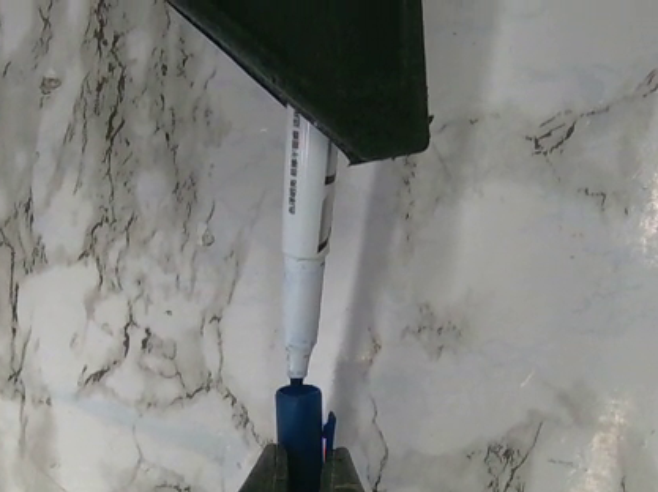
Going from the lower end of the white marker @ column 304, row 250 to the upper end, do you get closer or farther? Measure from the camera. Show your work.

Ends: upper column 311, row 109; lower column 298, row 381
Axis, lower to upper (right, down, forward): x=0.07, y=-0.93, z=-0.36
Result: Closer

